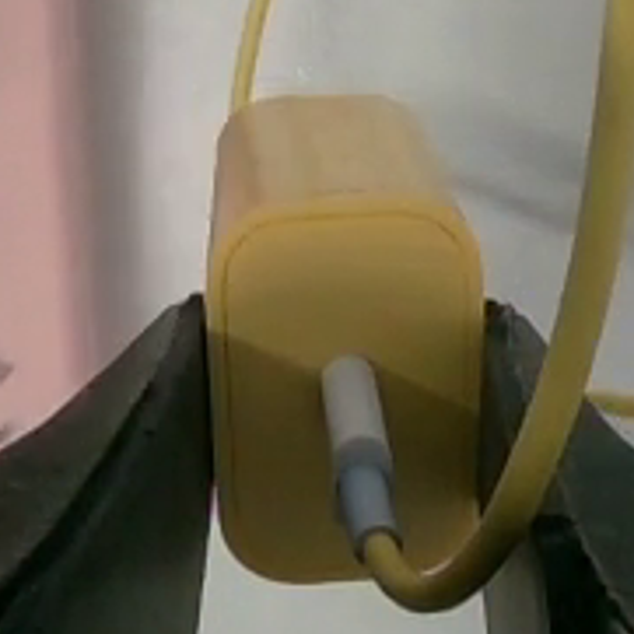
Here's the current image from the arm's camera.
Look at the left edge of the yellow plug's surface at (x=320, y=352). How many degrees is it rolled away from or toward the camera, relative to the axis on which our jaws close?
toward by 3°
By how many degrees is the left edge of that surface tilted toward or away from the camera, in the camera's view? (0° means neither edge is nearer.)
away by 1°
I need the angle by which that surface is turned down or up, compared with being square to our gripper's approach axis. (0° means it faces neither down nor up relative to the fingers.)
up by 34°
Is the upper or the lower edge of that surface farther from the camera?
lower
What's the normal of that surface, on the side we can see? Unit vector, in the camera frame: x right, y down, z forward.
(-0.02, 0.37, -0.93)
